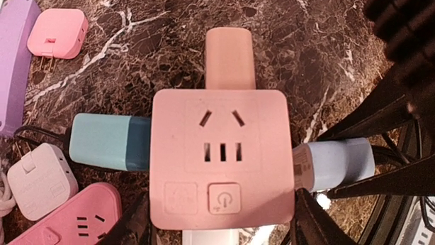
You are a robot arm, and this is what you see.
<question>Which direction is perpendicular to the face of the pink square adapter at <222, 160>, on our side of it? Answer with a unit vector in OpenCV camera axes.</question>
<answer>x=0.08, y=-0.25, z=-0.96</answer>
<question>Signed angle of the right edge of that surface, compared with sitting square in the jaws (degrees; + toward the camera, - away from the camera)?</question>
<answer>-6</answer>
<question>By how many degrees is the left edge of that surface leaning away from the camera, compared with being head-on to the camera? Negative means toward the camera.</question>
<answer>-5</answer>
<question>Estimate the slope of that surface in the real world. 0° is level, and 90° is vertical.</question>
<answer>3°</answer>
